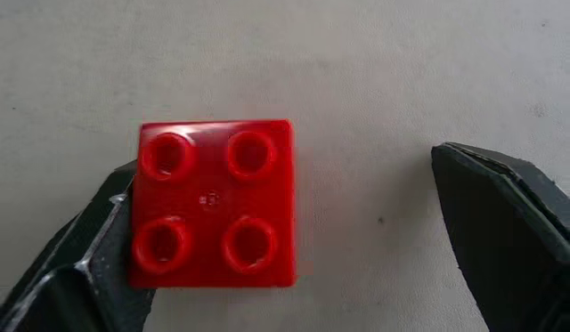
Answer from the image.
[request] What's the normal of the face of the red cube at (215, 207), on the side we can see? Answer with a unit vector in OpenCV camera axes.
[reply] x=0.00, y=-0.11, z=-0.99
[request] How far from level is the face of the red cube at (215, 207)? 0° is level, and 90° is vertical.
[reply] 3°
